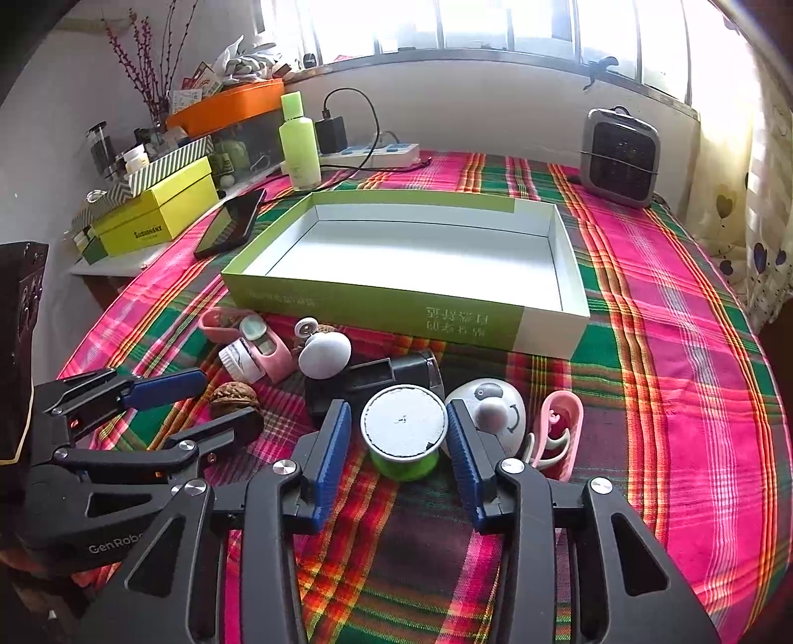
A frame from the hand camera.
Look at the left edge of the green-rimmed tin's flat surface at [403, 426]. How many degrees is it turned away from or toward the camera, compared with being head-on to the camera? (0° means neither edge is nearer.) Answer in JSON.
{"direction": "away", "degrees": 6}
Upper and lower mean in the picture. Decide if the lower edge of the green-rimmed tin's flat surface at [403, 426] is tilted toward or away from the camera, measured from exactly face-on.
Toward
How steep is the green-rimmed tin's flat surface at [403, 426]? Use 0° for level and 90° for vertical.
1°
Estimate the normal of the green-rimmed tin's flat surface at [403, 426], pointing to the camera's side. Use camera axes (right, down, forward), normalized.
x=-0.11, y=-0.70, z=-0.70
